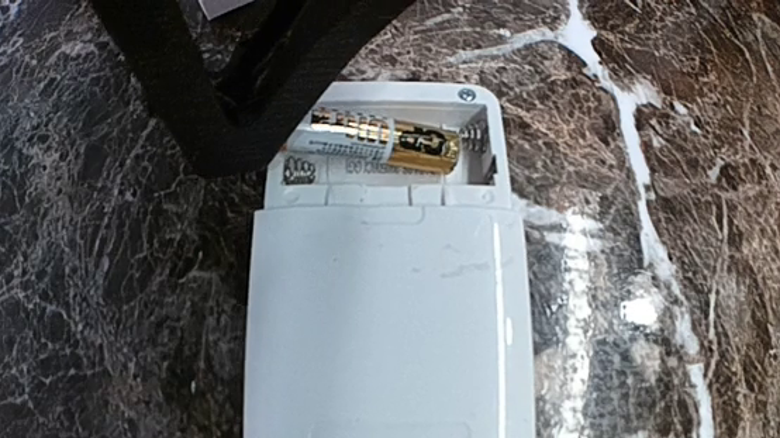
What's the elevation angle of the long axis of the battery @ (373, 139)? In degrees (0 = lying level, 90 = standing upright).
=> 5°.
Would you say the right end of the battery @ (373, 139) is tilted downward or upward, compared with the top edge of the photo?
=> Down.
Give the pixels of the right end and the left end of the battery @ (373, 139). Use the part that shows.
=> (459, 155) and (286, 127)
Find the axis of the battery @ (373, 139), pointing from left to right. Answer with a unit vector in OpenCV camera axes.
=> (0.99, 0.16, 0.04)
